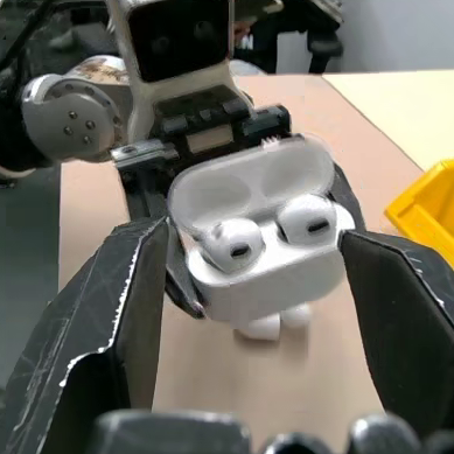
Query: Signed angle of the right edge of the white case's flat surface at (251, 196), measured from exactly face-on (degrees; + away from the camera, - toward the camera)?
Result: 14
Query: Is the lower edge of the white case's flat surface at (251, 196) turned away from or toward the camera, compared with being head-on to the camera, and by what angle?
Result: Away from the camera by 4 degrees
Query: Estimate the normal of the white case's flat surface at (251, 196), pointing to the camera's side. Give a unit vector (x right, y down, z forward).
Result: x=0.19, y=0.14, z=-0.97
